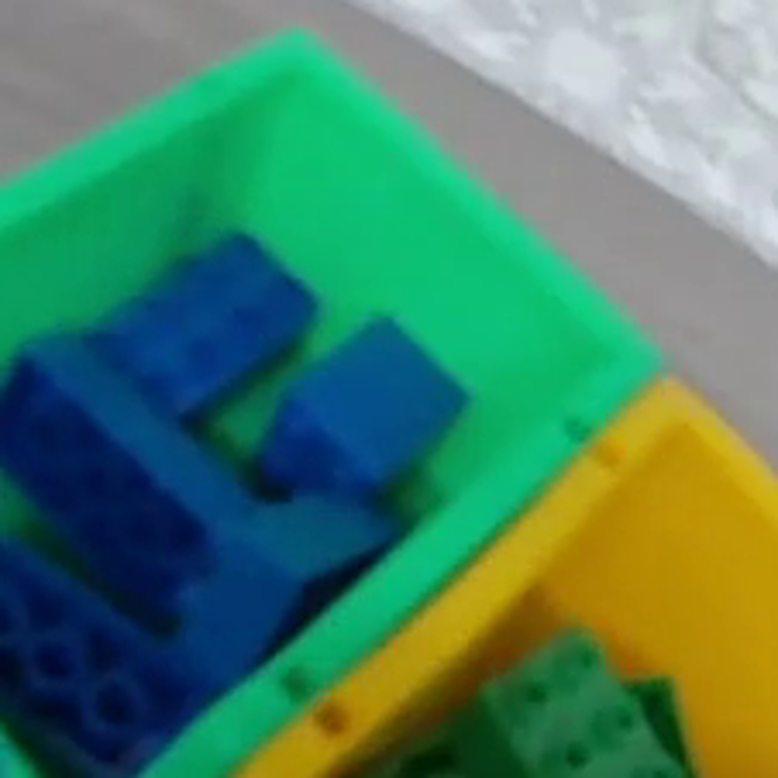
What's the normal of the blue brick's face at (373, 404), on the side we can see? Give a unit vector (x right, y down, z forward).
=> [0.32, -0.54, -0.78]
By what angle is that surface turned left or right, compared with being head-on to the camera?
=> 21 deg right.
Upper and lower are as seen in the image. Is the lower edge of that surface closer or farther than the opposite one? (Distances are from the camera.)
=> Closer.
